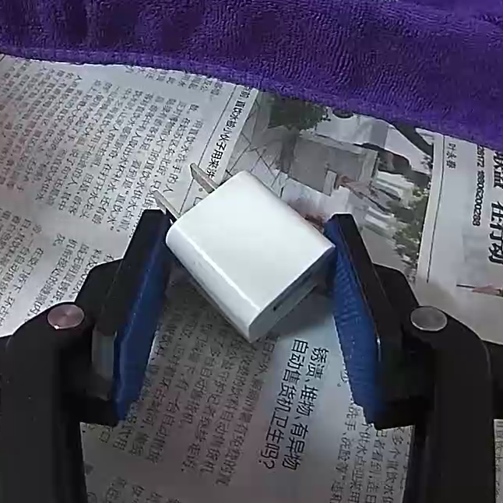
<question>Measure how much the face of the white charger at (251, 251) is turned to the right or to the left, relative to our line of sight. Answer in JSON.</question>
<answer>{"direction": "left", "degrees": 2}</answer>
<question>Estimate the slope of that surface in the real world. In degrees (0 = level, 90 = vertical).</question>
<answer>4 deg</answer>
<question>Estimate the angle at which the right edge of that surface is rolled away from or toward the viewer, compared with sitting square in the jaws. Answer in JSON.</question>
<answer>{"direction": "toward", "degrees": 3}</answer>
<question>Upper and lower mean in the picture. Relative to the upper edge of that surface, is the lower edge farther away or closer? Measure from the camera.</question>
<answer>closer</answer>
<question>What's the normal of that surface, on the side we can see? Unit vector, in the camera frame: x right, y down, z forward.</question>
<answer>x=-0.03, y=-0.37, z=-0.93</answer>
